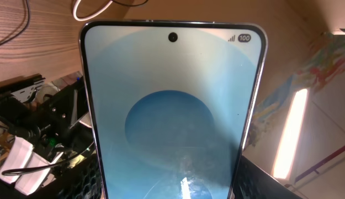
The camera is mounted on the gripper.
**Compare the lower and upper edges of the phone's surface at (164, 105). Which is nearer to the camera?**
upper

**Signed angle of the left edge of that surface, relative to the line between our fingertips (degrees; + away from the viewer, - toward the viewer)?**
2

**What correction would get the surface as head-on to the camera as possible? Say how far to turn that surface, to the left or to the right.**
turn it right by 3 degrees

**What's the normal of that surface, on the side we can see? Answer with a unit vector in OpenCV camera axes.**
[-0.01, 0.36, -0.93]

